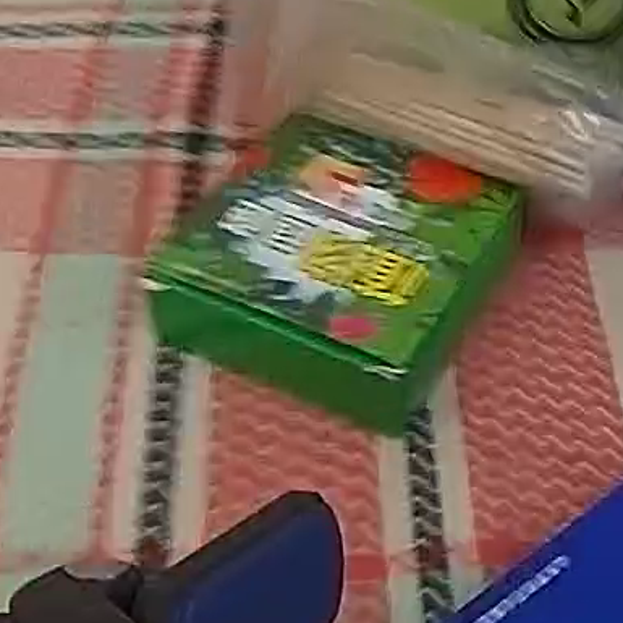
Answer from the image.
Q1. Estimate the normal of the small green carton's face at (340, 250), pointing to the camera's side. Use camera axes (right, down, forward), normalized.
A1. x=-0.02, y=-0.71, z=-0.71

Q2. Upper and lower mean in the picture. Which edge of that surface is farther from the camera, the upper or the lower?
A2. the upper edge

